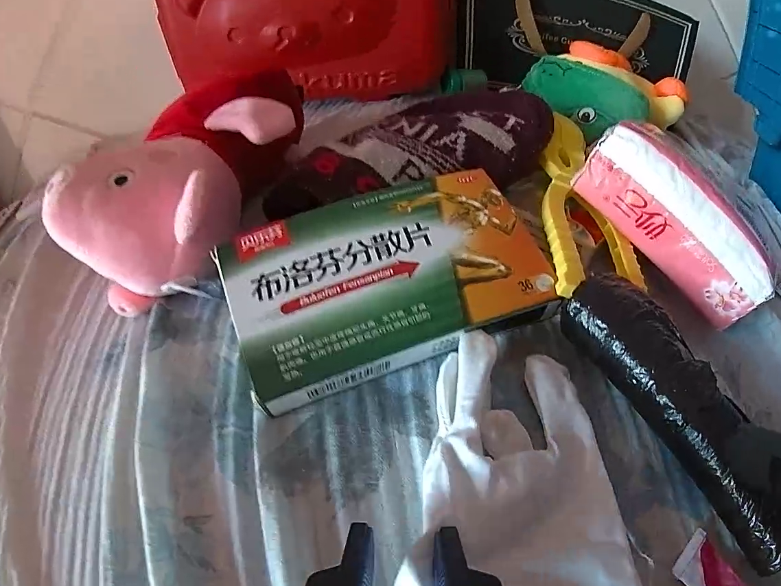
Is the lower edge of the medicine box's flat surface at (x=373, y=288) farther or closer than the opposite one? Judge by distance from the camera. closer
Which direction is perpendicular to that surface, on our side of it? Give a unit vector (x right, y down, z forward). (0.04, -0.51, -0.86)
